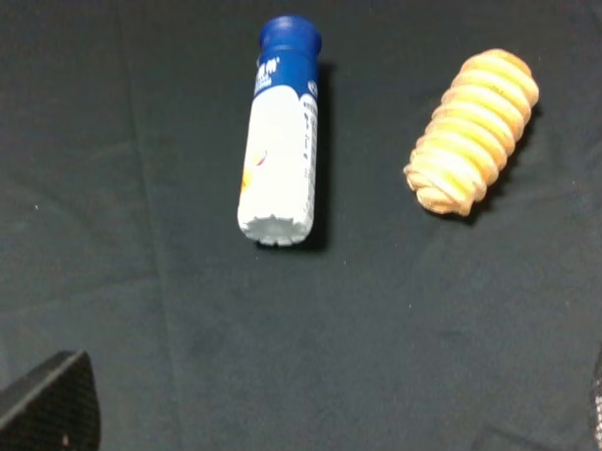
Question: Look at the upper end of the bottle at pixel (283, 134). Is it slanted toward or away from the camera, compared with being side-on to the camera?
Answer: Away.

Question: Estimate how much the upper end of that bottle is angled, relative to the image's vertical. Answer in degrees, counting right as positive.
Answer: 5

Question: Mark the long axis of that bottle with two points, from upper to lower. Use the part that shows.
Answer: (294, 16) and (273, 245)

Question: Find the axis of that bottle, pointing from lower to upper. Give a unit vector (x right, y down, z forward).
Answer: x=0.06, y=-0.88, z=0.48

